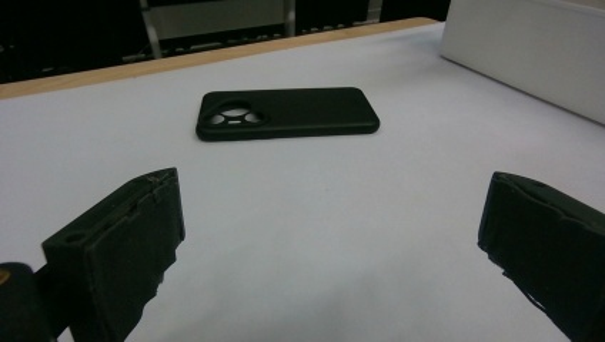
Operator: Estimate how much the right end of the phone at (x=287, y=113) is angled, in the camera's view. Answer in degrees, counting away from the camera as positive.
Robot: 6
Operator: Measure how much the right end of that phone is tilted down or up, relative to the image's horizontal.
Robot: up by 3°
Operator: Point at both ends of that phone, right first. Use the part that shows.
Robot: (x=378, y=109) and (x=194, y=118)
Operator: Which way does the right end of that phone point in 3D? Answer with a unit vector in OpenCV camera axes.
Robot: (0.99, -0.07, 0.14)
